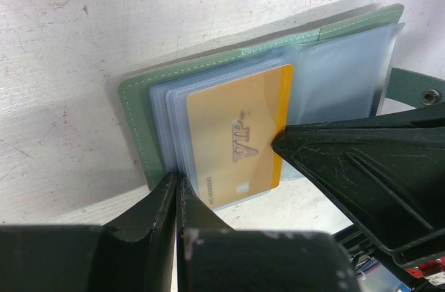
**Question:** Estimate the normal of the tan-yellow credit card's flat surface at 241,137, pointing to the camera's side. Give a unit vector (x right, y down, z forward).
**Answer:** (0.42, 0.55, -0.72)

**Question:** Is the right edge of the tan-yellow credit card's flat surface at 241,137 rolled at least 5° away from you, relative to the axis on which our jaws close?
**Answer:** yes

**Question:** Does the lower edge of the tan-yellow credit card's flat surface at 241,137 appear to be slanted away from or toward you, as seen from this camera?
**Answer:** away

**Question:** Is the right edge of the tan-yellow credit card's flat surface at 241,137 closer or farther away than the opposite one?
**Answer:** farther away

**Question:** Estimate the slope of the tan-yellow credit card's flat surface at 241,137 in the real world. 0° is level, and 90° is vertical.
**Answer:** 6°

